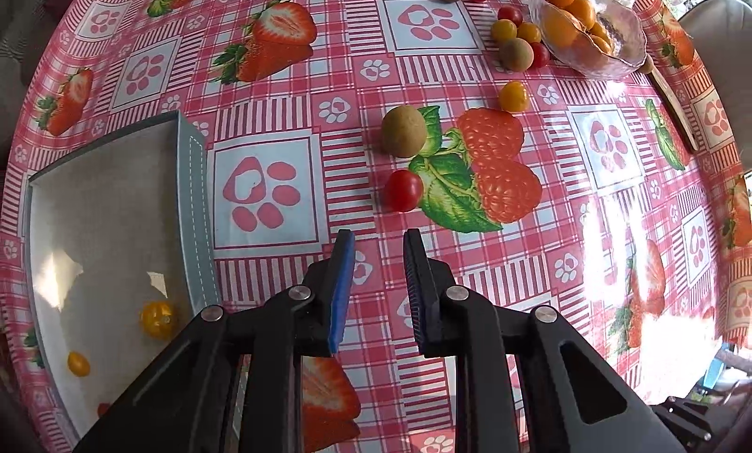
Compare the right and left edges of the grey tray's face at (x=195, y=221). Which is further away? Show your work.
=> Normal (right, down, forward): (0.97, -0.23, 0.12)
Result: right
